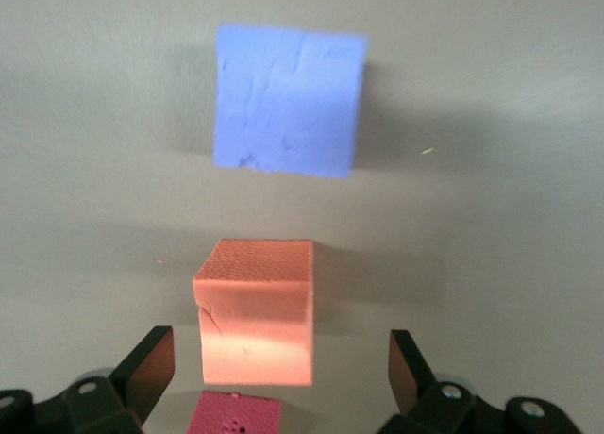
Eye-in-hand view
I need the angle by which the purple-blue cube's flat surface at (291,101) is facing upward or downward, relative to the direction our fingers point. down by 9 degrees
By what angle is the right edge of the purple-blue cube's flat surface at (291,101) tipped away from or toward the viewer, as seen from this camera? toward by 4 degrees
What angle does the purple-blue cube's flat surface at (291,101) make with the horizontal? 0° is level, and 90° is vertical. 3 degrees
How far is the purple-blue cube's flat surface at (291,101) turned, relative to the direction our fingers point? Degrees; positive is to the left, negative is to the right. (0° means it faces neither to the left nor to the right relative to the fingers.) 2
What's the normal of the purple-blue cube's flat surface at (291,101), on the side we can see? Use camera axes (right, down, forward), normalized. (-0.05, 0.26, -0.96)
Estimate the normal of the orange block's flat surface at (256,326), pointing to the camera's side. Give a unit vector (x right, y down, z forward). (-0.02, 0.25, -0.97)
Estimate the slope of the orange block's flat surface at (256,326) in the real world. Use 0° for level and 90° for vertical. 3 degrees
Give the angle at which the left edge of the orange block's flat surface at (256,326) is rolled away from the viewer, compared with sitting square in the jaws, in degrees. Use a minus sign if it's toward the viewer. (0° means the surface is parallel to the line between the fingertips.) 1
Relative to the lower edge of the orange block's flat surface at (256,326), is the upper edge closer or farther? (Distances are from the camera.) closer
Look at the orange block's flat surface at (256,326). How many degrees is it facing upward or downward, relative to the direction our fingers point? down by 8 degrees
